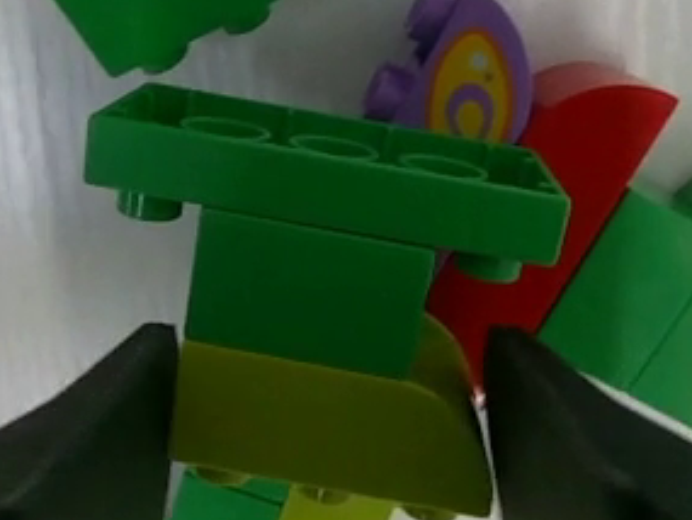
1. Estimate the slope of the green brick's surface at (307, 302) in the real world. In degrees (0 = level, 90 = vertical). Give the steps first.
Normal (right, down, forward): [-0.08, 0.32, -0.94]
Up: [-0.04, 0.31, -0.95]
Result: 2 deg
